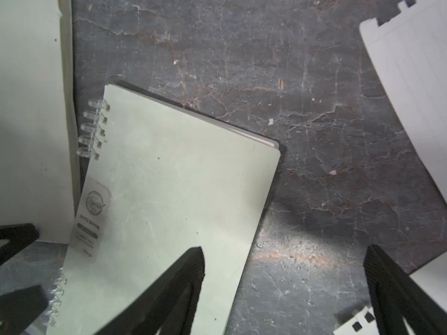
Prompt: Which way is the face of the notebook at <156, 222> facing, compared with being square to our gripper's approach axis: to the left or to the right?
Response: Left.

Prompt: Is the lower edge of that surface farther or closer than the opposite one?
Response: Farther.

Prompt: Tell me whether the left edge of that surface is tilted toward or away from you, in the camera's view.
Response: Away.

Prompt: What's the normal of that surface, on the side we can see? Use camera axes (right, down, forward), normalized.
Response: (-0.46, 0.10, -0.88)

